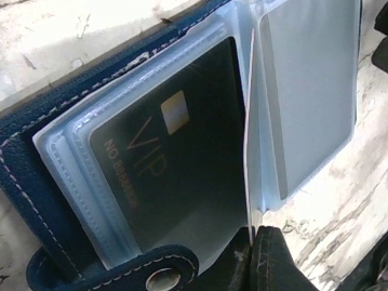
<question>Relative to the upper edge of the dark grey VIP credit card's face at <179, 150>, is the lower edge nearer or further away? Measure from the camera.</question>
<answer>further away</answer>
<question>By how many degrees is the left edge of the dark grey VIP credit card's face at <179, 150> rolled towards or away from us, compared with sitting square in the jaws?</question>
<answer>52 degrees towards us</answer>
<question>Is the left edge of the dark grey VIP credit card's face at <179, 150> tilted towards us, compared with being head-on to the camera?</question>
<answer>yes</answer>
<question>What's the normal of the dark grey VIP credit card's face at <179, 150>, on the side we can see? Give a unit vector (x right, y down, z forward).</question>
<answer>(0.69, 0.36, -0.62)</answer>
